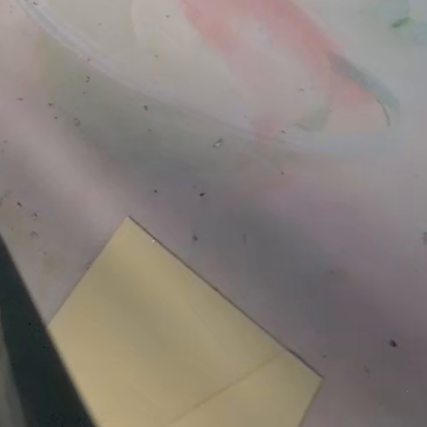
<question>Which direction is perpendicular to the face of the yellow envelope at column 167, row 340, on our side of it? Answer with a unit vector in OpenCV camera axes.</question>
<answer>[0.19, -0.39, -0.90]</answer>
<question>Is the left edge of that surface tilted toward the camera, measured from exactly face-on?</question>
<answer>Yes.</answer>
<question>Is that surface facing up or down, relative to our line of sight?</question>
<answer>Up.</answer>
